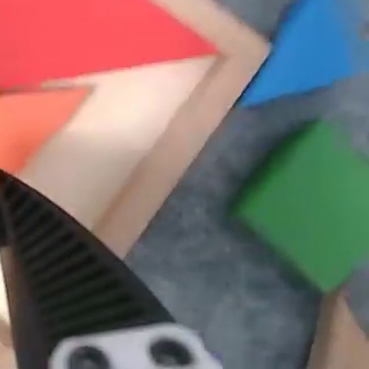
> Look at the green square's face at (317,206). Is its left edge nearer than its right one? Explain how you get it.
Normal (right, down, forward): x=0.31, y=0.17, z=-0.94
Result: yes
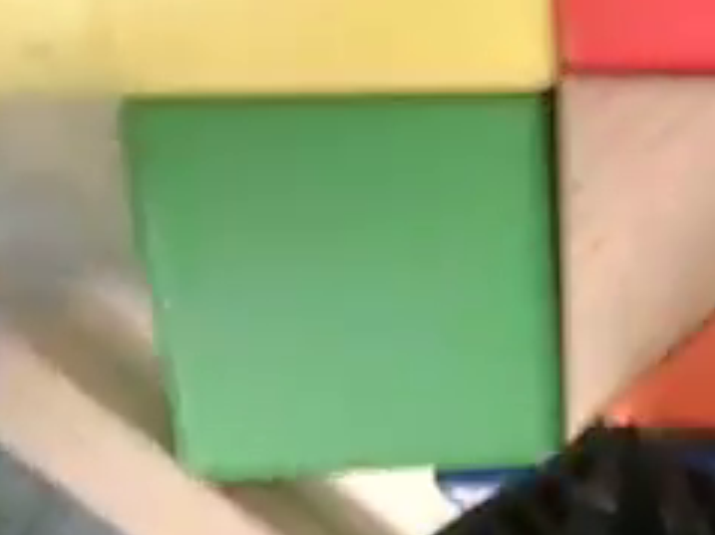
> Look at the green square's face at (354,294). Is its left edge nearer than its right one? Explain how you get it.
Normal (right, down, forward): x=-0.25, y=0.35, z=-0.90
Result: no
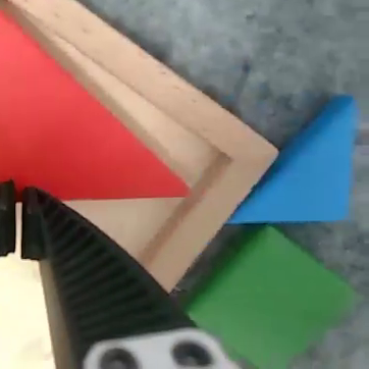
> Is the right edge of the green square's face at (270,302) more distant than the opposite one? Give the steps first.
Normal (right, down, forward): x=0.27, y=0.29, z=-0.92
Result: yes
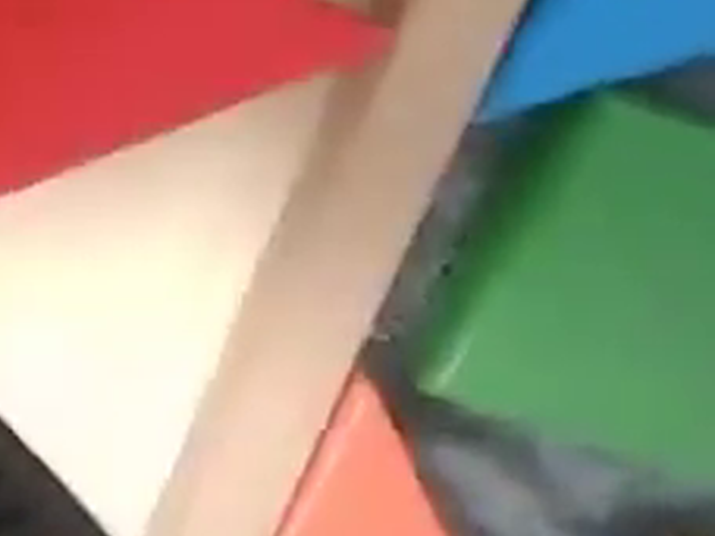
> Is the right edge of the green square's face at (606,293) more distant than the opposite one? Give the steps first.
Normal (right, down, forward): x=0.26, y=0.43, z=-0.86
Result: yes
